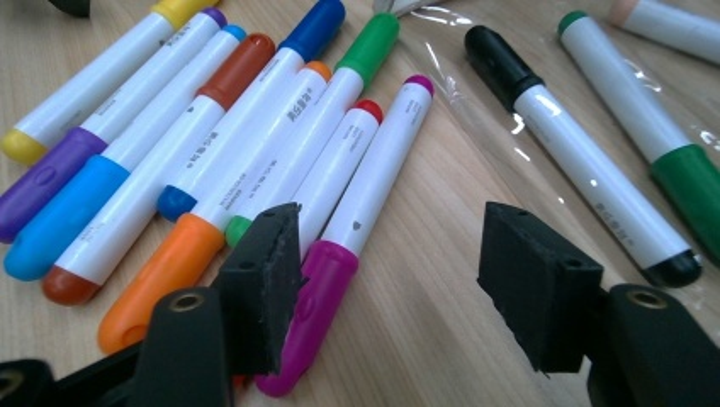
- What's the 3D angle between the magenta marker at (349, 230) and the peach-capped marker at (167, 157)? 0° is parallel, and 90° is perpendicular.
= 3 degrees
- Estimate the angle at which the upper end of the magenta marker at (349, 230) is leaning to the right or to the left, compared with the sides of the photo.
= to the right by 24 degrees
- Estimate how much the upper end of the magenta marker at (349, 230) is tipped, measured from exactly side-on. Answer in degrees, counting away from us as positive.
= 29
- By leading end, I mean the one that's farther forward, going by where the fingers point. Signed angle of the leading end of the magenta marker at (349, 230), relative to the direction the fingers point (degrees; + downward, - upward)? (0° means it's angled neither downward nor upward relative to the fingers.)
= -43
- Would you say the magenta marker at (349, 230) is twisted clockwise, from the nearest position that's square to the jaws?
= yep
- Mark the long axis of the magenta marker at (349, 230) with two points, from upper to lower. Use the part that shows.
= (420, 74) and (274, 397)
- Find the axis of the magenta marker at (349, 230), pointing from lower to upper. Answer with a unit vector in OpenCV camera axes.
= [0.37, -0.80, 0.47]
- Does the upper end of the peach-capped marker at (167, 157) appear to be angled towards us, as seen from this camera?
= nope
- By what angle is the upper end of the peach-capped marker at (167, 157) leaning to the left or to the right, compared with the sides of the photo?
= to the right by 38 degrees
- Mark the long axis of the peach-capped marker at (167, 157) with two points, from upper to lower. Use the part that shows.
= (264, 33) and (56, 301)
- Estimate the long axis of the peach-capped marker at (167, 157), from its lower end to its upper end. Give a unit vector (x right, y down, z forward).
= [0.38, -0.82, 0.42]
